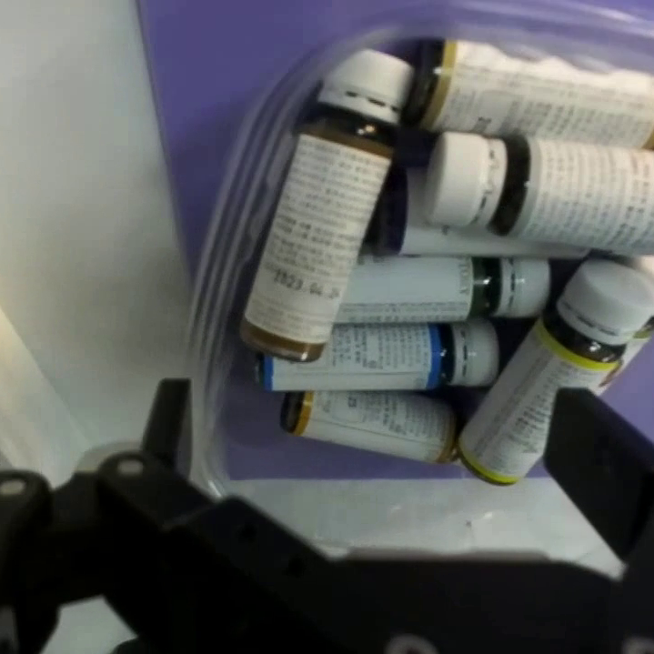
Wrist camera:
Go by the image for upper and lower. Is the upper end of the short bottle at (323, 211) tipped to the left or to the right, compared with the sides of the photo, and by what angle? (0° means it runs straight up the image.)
18 degrees right
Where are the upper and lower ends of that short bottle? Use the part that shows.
(377, 51) and (275, 357)
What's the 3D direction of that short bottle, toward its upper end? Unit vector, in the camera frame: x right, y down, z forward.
x=0.32, y=-0.93, z=-0.17
